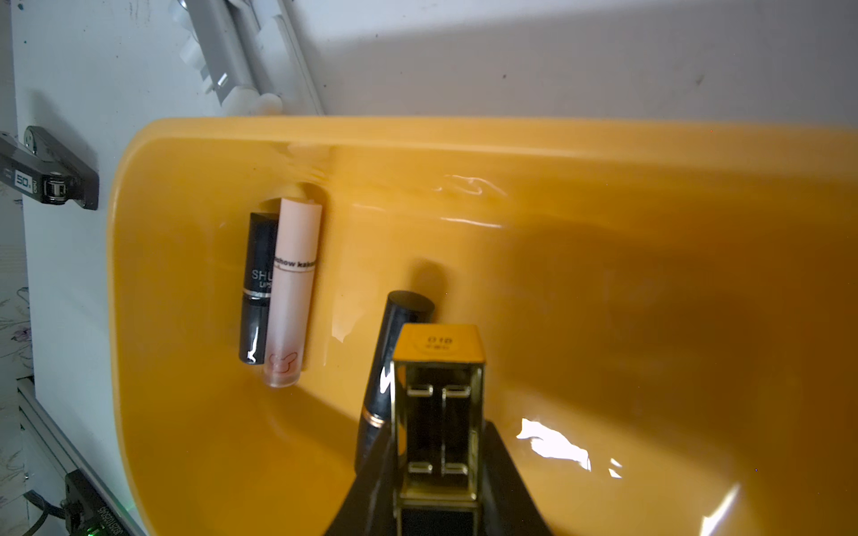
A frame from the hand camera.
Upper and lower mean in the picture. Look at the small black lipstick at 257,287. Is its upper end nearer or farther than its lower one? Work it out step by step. Ends: upper 263,212; lower 250,365
Axis, lower to upper (right, down, forward): (0.19, -0.97, -0.18)
Result: Nearer
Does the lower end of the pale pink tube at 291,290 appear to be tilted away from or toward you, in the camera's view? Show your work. Ends: lower 280,387; upper 302,199
Axis, upper to lower (right, down, forward): (-0.22, 0.95, 0.23)
Result: Away from me
